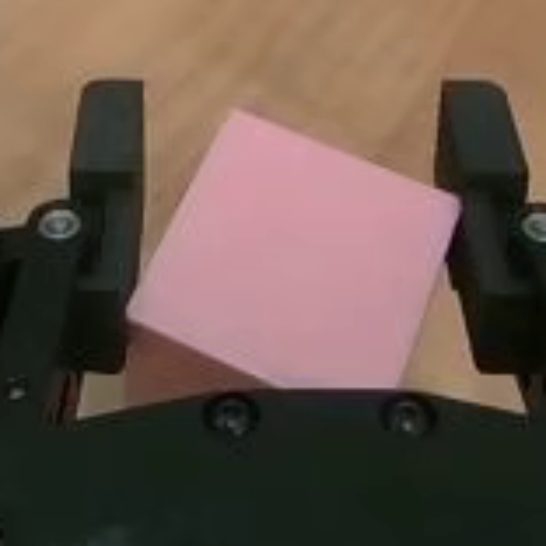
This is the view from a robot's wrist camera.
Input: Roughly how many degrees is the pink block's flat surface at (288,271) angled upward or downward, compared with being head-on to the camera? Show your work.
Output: Normal (right, down, forward): (0.05, -0.46, -0.89)
Result: up by 28 degrees
